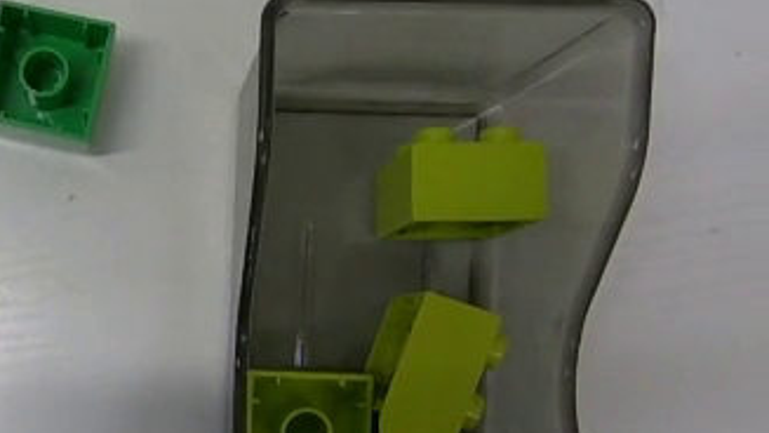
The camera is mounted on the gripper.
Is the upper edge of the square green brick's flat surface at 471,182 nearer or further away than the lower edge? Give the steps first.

Normal (right, down, forward): (0.22, -0.19, -0.96)
Result: further away

